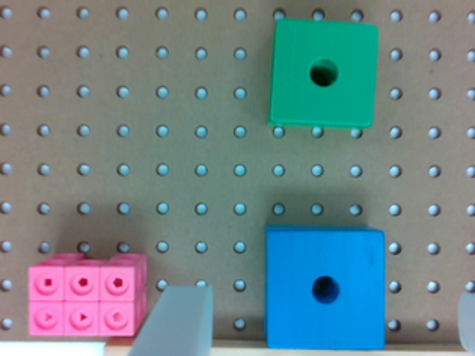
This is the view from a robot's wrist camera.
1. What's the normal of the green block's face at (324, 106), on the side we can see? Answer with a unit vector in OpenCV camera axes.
(0.02, 0.00, -1.00)
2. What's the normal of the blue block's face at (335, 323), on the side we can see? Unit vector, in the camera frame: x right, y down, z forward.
(0.03, 0.03, -1.00)
